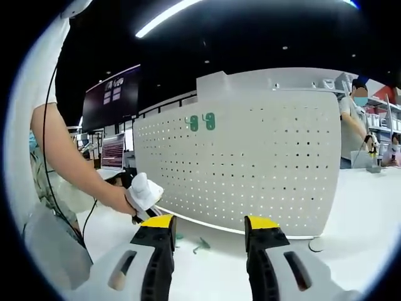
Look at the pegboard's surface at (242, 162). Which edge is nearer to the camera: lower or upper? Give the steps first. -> Normal (right, down, forward): x=-0.53, y=0.11, z=-0.84
Result: Upper.
